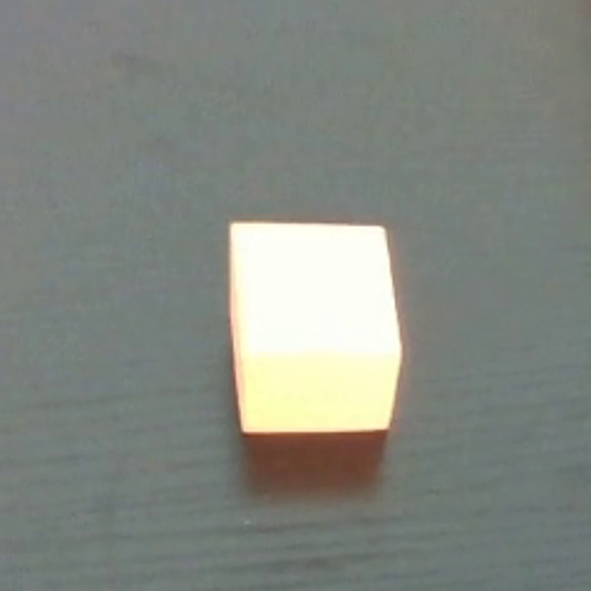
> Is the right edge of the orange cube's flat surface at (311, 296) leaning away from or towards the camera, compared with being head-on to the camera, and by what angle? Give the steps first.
Normal (right, down, forward): [0.03, -0.59, -0.81]
Result: 3° away from the camera
